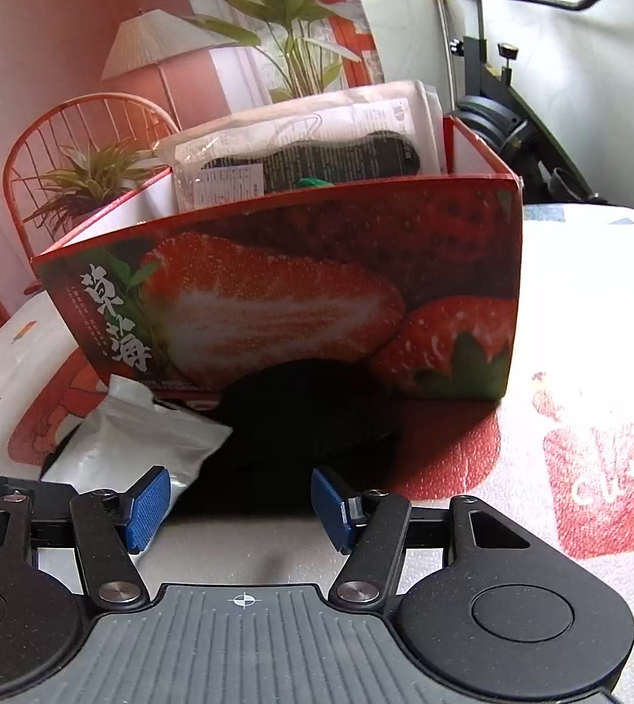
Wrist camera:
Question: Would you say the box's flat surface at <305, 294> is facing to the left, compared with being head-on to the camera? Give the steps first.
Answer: Normal (right, down, forward): (-0.22, 0.63, -0.74)
Result: yes

